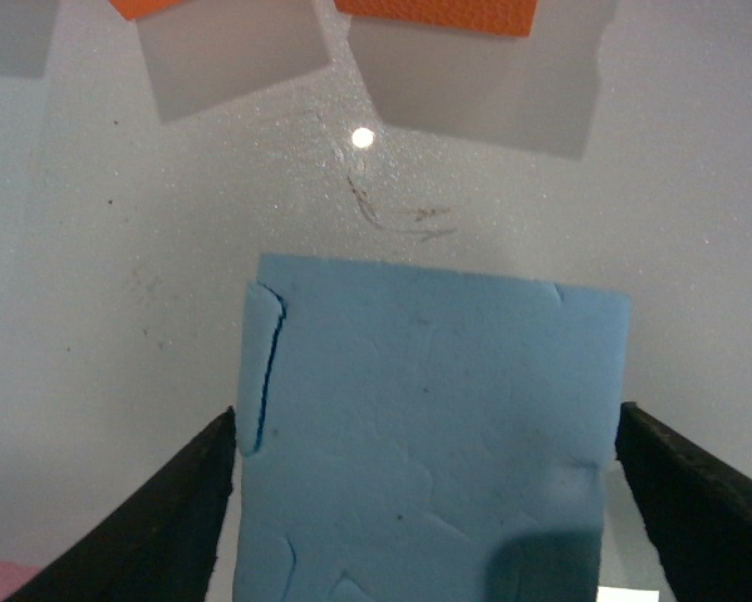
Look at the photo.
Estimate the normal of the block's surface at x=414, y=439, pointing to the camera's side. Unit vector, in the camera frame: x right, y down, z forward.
x=-0.11, y=-0.12, z=-0.99
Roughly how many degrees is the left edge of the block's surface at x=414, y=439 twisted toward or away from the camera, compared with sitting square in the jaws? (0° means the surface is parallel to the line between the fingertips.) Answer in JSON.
{"direction": "away", "degrees": 8}
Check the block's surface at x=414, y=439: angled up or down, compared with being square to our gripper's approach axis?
Up.
